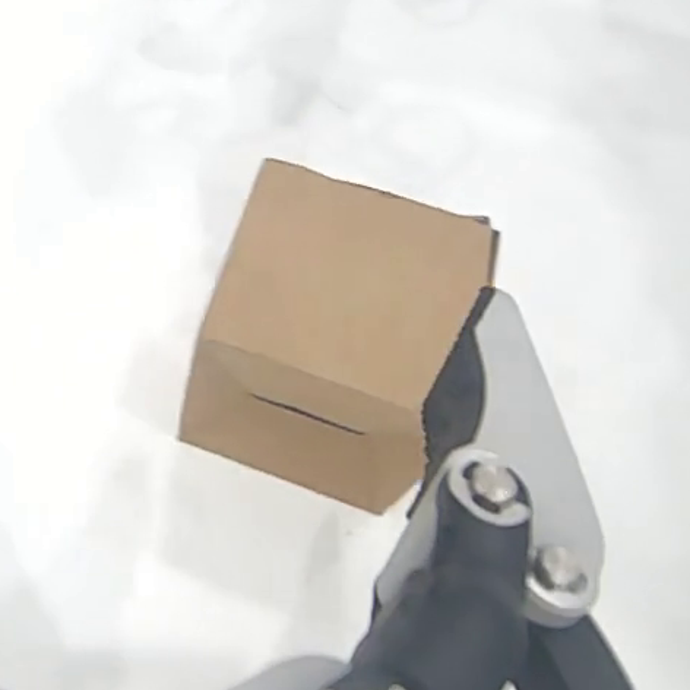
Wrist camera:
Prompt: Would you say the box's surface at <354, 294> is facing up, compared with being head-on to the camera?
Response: yep

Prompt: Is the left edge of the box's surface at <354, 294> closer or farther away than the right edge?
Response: closer

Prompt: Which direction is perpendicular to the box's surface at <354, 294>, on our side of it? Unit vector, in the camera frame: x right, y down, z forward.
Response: (0.27, -0.44, -0.86)

